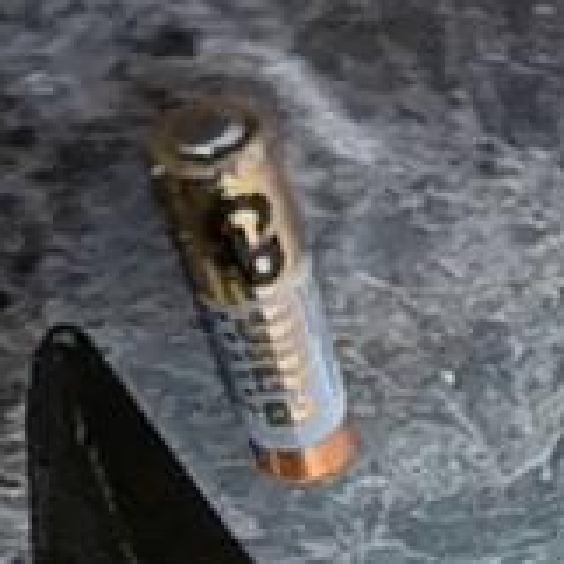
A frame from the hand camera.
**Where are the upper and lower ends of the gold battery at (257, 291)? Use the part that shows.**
(187, 103) and (322, 481)

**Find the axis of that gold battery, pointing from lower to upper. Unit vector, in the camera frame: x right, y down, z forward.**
[-0.25, -0.70, -0.67]

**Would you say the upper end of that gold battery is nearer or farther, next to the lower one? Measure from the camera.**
Nearer

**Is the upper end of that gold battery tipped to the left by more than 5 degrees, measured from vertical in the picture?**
Yep

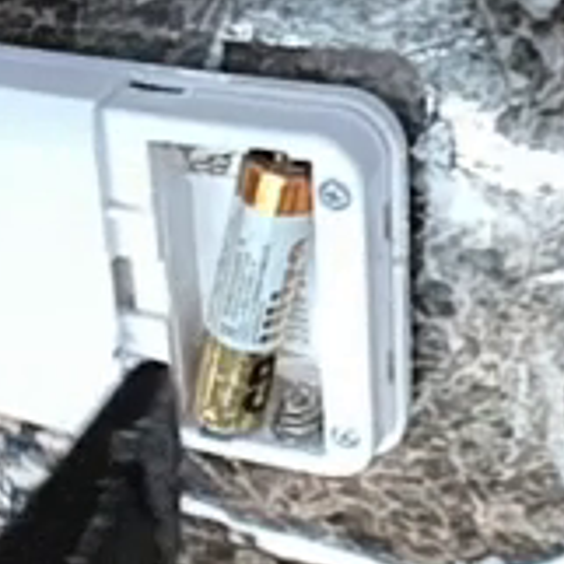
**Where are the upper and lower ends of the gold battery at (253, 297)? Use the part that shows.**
(285, 158) and (220, 435)

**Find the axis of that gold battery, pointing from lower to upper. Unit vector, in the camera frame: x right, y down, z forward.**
[0.20, -0.79, -0.58]

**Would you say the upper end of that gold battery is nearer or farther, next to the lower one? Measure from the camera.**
Nearer

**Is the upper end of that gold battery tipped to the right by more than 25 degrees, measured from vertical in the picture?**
Nope

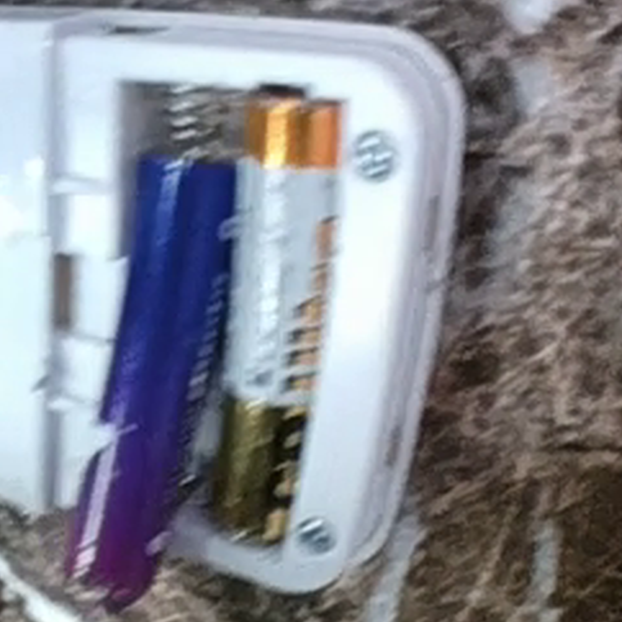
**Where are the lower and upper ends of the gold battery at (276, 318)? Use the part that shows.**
(243, 540) and (291, 94)

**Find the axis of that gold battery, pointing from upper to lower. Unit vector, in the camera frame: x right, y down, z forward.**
[-0.10, 0.93, 0.35]

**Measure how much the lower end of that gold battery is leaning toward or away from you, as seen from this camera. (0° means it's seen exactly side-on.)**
22 degrees away

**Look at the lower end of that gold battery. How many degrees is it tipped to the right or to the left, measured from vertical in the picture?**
6 degrees left

